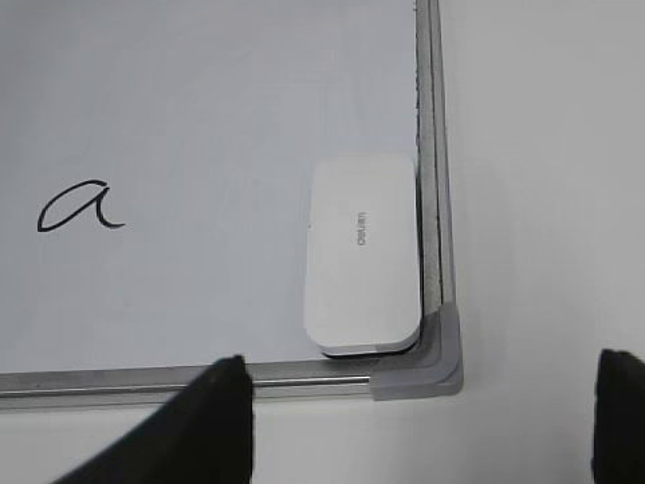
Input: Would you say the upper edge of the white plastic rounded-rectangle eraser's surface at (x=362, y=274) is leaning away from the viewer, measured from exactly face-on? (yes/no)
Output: Yes.
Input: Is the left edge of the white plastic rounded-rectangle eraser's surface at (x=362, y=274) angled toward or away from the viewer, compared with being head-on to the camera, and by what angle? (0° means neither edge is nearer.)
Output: Away by 6°.
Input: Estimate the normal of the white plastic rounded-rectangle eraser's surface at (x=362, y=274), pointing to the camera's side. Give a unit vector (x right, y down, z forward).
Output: x=-0.13, y=-0.61, z=-0.78
